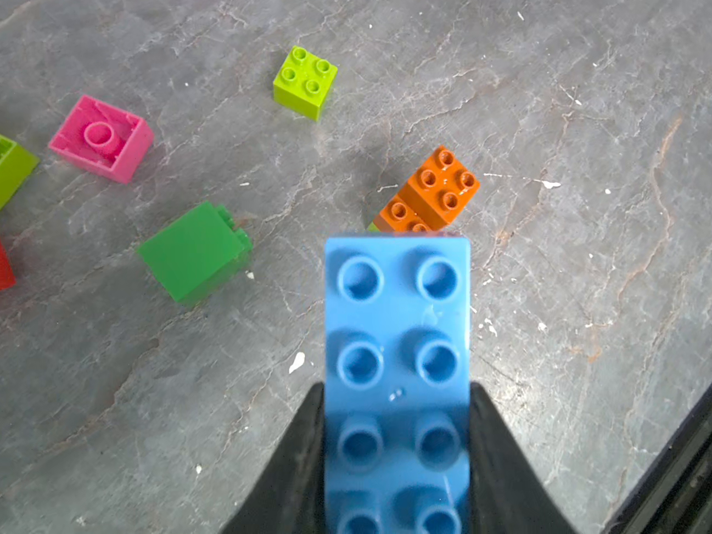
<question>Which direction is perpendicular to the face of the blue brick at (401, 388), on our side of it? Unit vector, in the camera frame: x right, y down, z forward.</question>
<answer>(-0.08, 0.07, -0.99)</answer>
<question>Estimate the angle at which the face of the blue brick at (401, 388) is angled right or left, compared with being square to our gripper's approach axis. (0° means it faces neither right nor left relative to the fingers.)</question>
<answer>right by 2 degrees</answer>
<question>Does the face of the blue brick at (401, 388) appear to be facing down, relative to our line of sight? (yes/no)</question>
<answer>yes</answer>
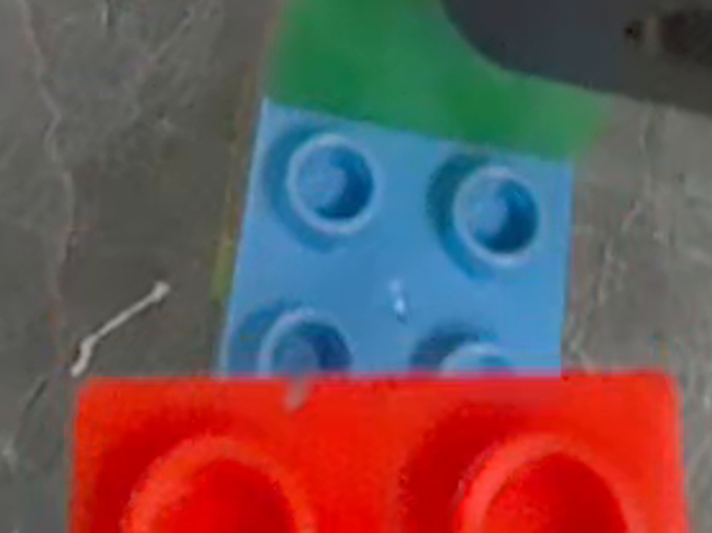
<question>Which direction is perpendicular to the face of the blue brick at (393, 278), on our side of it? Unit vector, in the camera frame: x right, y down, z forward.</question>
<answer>(0.11, -0.29, -0.95)</answer>
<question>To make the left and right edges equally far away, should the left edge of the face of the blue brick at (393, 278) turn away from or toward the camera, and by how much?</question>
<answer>turn it away from the camera by 8 degrees</answer>
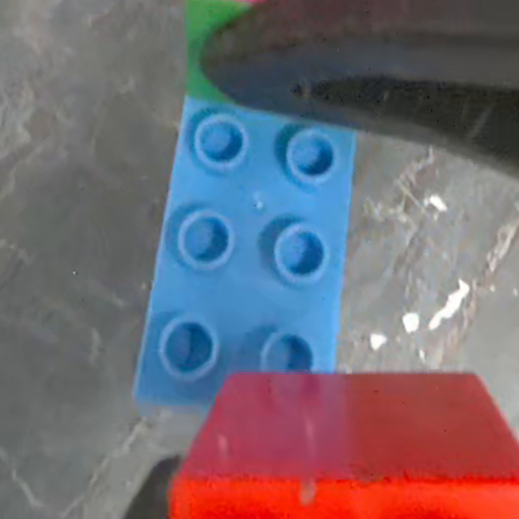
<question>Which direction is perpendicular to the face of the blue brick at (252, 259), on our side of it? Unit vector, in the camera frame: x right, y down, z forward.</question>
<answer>(0.03, -0.15, -0.99)</answer>
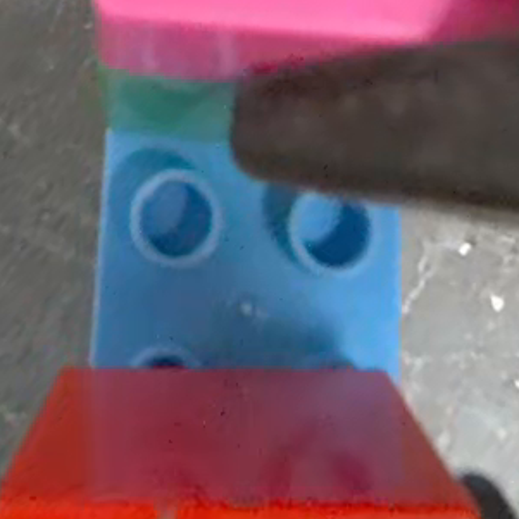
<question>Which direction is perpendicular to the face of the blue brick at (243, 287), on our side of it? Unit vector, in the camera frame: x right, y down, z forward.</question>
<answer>(0.12, 0.06, -0.99)</answer>
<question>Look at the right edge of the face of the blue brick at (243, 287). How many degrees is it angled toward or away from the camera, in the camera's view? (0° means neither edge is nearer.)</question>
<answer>away from the camera by 6 degrees</answer>
